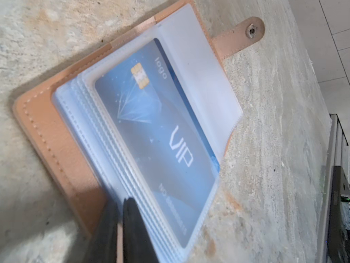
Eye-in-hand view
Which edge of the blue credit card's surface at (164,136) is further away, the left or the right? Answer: right
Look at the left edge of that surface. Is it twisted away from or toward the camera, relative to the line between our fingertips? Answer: toward
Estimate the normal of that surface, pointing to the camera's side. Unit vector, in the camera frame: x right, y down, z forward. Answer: x=0.77, y=-0.09, z=-0.63
